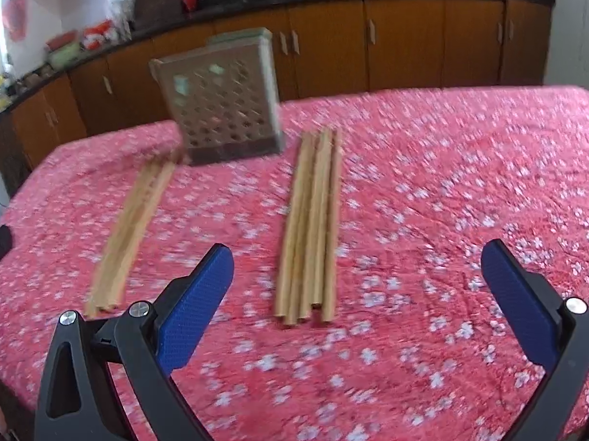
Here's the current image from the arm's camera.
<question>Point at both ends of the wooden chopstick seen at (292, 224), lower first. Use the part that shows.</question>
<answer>(279, 317) and (308, 132)</answer>
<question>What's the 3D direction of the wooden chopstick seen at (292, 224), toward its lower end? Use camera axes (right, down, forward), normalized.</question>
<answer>x=-0.12, y=0.71, z=-0.70</answer>
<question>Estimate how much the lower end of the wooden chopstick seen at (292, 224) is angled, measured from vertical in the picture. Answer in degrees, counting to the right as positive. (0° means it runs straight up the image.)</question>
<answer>-9</answer>
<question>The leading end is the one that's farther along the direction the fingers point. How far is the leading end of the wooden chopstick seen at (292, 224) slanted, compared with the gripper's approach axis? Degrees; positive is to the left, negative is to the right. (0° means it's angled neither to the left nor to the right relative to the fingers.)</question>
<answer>3</answer>
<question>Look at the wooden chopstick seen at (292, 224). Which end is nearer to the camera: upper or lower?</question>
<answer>lower</answer>
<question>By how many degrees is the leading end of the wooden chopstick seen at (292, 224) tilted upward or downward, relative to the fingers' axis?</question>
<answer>19 deg up</answer>
